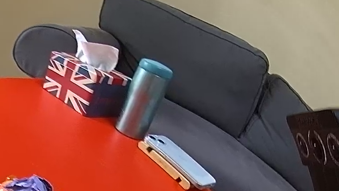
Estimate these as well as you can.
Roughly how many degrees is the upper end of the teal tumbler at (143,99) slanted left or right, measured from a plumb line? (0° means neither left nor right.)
Left by 2 degrees.
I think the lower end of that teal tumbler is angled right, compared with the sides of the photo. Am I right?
No.
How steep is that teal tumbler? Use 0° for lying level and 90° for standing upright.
88 degrees.
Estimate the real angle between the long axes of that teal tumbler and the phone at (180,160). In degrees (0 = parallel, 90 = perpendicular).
89 degrees.
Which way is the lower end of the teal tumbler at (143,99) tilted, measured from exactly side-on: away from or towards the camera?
Away.
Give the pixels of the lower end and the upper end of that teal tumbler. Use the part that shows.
(128,137) and (157,61)
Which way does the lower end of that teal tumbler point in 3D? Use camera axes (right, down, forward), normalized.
(-0.41, 0.89, 0.18)
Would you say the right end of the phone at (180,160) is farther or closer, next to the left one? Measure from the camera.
Closer.
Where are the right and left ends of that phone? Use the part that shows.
(211,188) and (147,133)
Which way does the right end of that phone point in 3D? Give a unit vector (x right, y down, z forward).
(0.74, 0.46, -0.48)
